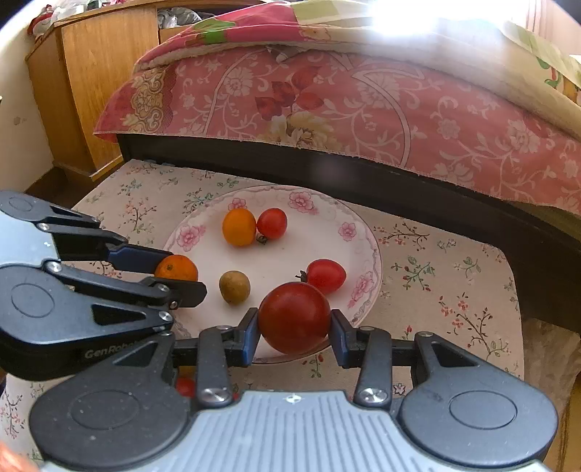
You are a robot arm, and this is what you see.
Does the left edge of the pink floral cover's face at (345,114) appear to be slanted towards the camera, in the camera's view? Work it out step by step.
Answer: Normal (right, down, forward): [-0.38, 0.35, -0.85]
Result: No.
